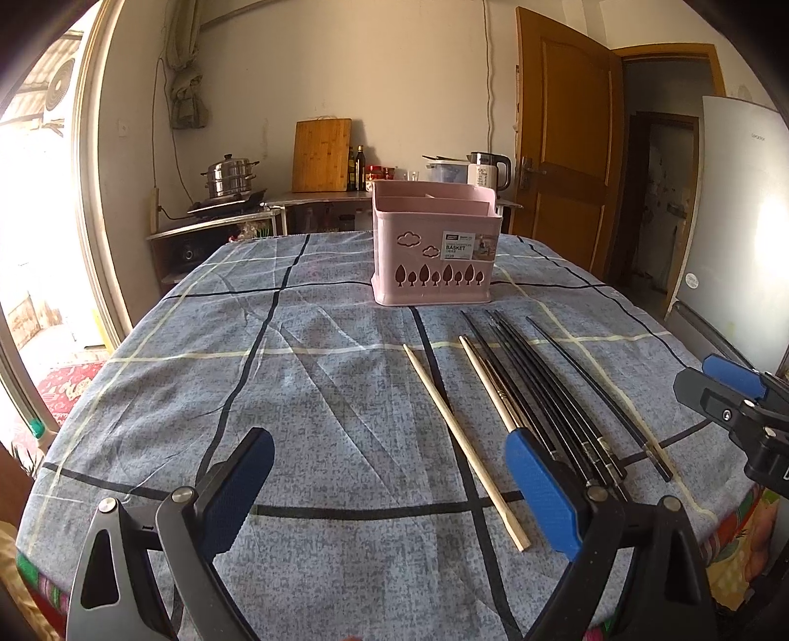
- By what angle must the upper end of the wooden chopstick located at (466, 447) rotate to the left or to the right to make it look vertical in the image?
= turn it right by 31 degrees
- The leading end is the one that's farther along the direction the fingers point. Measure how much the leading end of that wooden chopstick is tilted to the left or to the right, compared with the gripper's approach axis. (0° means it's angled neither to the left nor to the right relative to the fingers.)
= left by 18 degrees
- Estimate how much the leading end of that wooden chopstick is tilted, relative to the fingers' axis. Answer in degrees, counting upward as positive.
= 20
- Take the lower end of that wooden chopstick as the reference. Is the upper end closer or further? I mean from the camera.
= further
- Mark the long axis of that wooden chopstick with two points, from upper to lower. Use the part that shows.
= (404, 344) and (526, 549)
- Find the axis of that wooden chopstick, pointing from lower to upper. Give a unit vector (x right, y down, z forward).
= x=-0.31, y=-0.49, z=0.82
